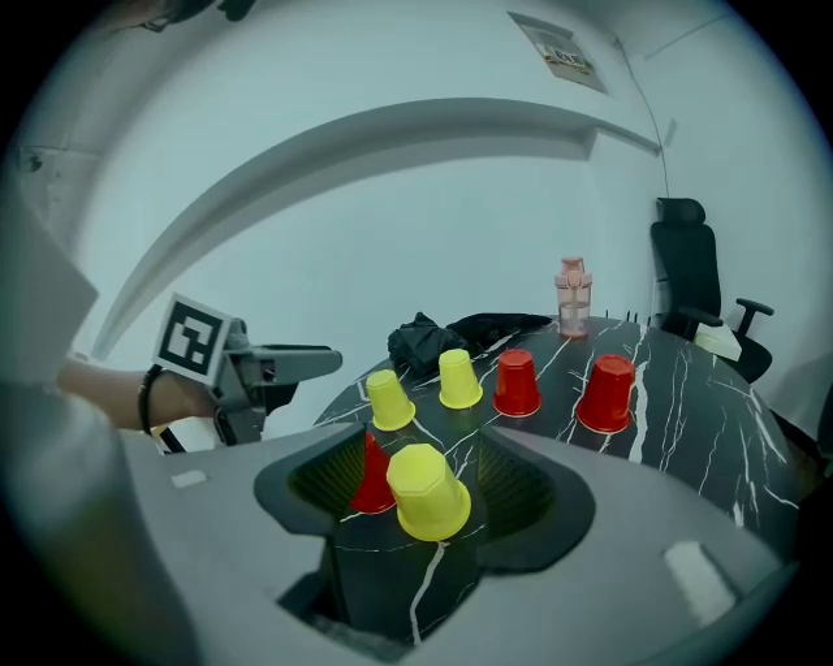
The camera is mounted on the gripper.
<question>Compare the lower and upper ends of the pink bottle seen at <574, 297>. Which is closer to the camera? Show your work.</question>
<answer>Ends: lower <573, 337>; upper <573, 257>
Axis, upper to lower (right, down, forward): (0.29, 0.87, 0.39)
Result: Upper.</answer>
